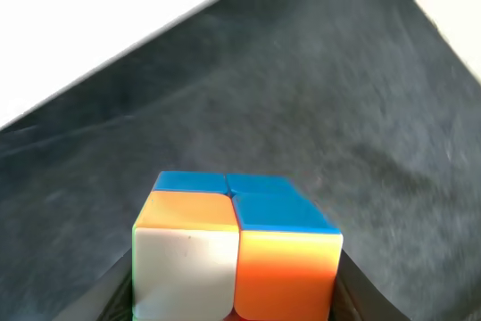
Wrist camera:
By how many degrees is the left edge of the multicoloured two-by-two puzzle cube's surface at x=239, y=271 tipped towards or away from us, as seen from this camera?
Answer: towards by 6 degrees
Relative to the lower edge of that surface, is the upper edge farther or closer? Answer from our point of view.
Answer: closer
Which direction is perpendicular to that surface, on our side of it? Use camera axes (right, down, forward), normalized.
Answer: x=0.11, y=0.15, z=-0.98
